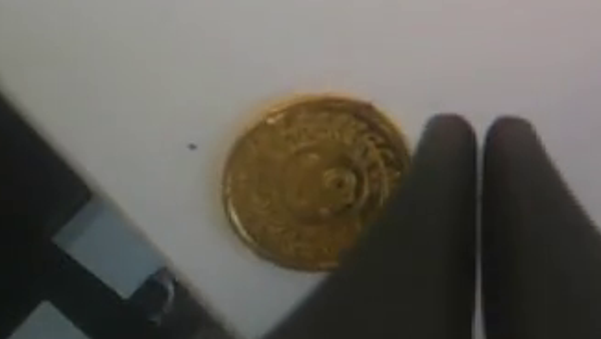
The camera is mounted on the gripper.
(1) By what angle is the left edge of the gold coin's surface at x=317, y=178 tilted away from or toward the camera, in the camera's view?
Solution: Away from the camera by 2 deg
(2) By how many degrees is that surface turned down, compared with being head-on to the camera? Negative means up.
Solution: 23
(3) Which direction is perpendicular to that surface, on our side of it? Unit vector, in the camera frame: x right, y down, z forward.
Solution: (-0.05, 0.38, -0.93)
